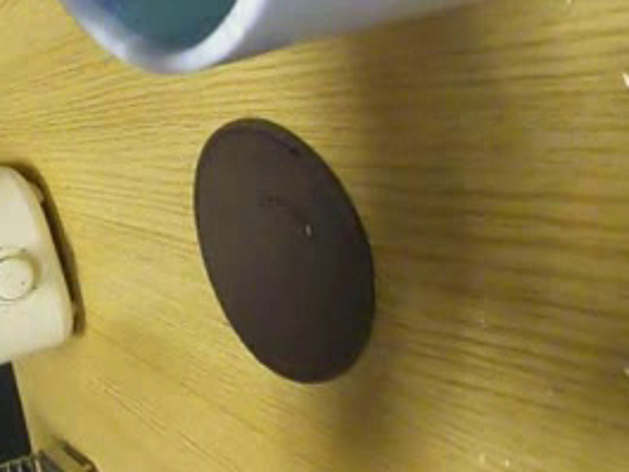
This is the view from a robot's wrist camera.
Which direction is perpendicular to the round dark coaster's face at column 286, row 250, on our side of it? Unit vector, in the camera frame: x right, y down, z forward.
[-0.71, 0.33, -0.62]

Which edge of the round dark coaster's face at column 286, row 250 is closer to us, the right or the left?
Right

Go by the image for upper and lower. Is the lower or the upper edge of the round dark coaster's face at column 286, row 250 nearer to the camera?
Upper

